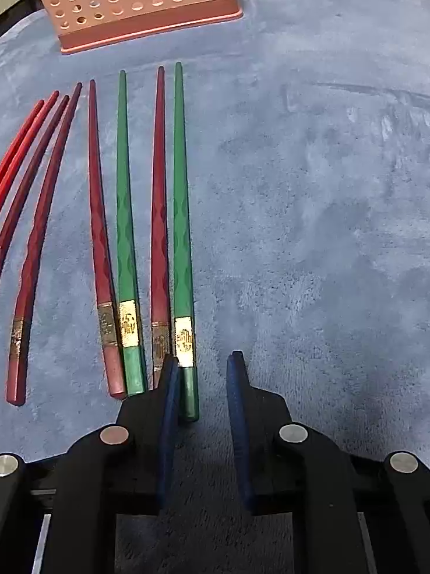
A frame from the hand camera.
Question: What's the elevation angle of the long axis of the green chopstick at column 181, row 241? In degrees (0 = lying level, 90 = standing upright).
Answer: 1 degree

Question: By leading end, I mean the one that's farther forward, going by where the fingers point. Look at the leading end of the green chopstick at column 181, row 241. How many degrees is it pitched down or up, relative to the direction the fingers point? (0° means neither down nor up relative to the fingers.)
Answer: Up by 46 degrees

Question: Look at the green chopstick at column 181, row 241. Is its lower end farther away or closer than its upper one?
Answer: Closer

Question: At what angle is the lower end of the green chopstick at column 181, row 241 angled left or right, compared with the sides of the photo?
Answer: Right by 2 degrees

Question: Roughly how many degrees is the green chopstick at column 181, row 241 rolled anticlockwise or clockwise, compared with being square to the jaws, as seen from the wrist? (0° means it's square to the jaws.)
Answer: Anticlockwise by 5 degrees

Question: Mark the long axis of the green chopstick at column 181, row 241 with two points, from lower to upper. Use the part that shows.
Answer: column 188, row 421 and column 178, row 62

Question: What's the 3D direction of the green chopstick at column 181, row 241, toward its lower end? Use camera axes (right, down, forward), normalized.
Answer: (0.07, 0.88, -0.46)

